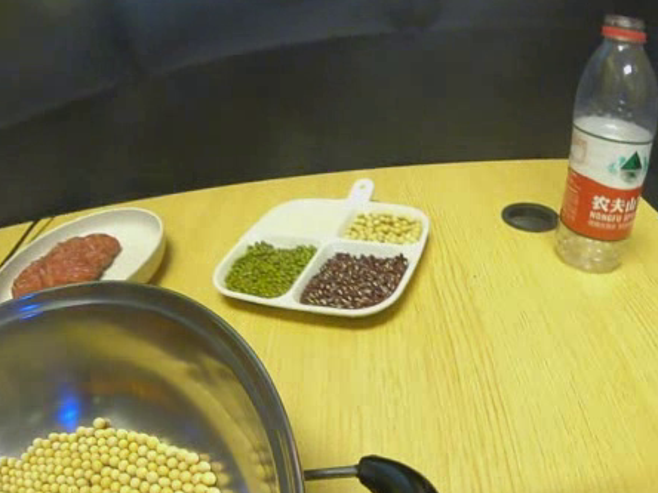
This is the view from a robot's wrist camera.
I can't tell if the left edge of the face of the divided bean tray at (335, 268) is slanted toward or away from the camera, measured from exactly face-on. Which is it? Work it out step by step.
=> Normal (right, down, forward): x=-0.17, y=-0.81, z=-0.56
Result: Away
